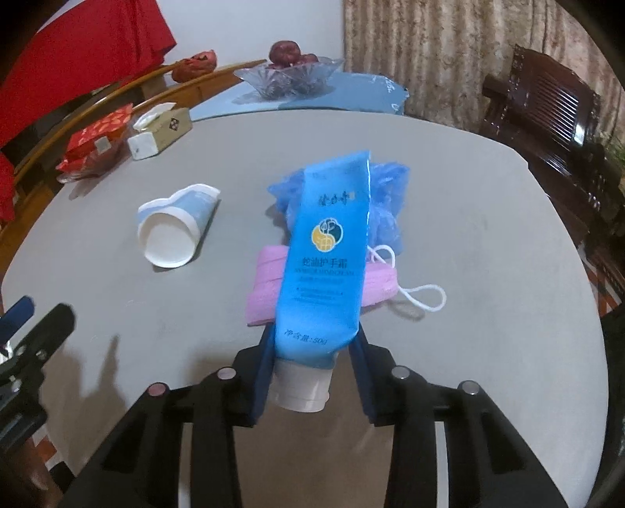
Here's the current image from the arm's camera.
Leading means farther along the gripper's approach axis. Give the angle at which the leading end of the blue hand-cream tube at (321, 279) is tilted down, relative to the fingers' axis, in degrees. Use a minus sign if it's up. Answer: -62
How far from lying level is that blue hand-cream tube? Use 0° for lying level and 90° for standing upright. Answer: 22°
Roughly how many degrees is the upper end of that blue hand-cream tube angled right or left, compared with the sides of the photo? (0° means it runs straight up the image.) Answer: 10° right
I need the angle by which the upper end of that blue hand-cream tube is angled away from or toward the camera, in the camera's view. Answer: 14° away from the camera
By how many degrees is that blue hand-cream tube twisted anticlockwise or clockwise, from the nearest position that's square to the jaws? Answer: 11° clockwise
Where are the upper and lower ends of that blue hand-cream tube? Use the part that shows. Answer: (343, 147) and (297, 410)
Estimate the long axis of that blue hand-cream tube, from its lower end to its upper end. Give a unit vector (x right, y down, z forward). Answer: (0.17, -0.95, 0.26)
